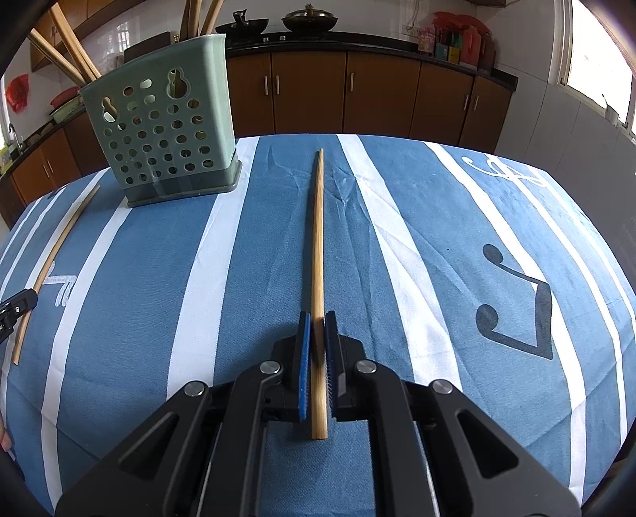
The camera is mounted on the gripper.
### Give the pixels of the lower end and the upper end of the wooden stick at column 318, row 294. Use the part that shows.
column 317, row 439 and column 318, row 148

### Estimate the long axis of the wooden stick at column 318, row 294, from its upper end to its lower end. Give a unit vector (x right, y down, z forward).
x=0.00, y=0.75, z=-0.66

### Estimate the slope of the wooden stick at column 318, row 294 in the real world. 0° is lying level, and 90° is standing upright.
1°

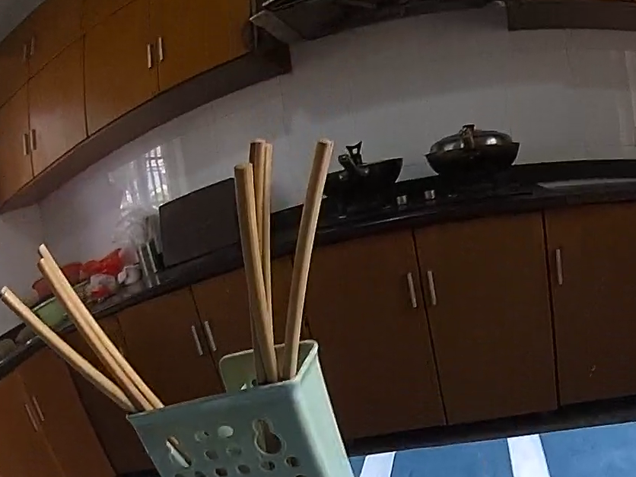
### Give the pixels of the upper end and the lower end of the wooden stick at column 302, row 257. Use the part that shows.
column 326, row 139 and column 289, row 378

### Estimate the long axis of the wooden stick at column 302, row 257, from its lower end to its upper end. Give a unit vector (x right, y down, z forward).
x=0.14, y=-0.95, z=-0.28

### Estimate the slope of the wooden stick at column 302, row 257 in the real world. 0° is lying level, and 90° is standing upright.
66°

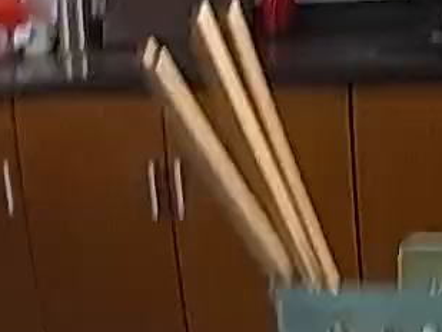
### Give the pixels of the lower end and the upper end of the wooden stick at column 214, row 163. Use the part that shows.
column 289, row 282 and column 144, row 42

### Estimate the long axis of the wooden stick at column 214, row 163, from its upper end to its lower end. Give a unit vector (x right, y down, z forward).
x=0.49, y=0.79, z=0.37

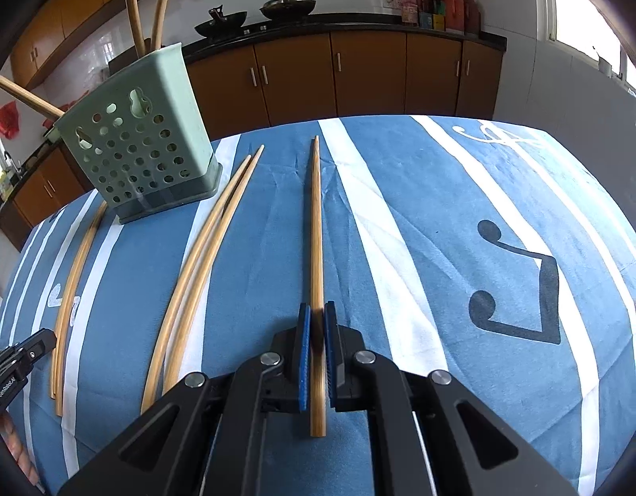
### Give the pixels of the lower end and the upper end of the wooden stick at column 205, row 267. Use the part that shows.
column 166, row 394 and column 263, row 145

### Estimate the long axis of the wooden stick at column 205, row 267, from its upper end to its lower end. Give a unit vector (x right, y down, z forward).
x=-0.11, y=0.79, z=-0.60

